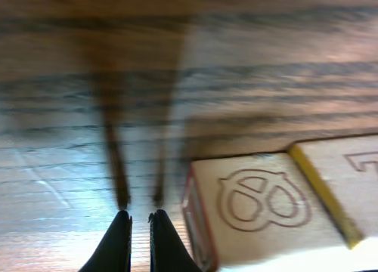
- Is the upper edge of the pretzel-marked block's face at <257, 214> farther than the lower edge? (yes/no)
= yes
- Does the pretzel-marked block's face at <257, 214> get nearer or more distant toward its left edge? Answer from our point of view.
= nearer
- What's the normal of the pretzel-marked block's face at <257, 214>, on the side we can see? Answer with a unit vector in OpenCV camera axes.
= x=0.11, y=-0.63, z=-0.77
